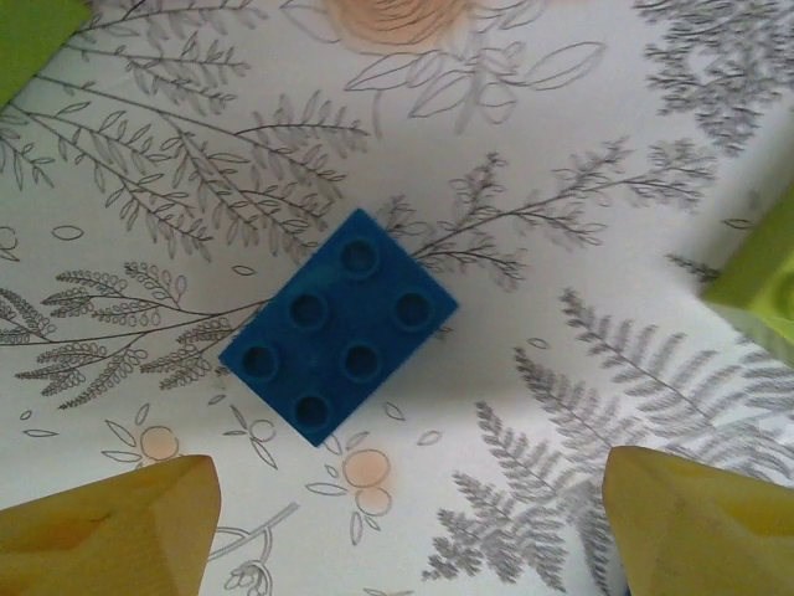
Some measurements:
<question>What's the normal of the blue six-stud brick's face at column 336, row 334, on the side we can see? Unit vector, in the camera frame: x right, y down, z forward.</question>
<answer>(-0.02, 0.14, -0.99)</answer>
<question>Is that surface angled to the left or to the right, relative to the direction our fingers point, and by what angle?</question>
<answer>0°.</answer>
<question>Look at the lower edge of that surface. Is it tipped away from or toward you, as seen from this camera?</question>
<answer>Away.</answer>
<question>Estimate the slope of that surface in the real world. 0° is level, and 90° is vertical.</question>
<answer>1°.</answer>
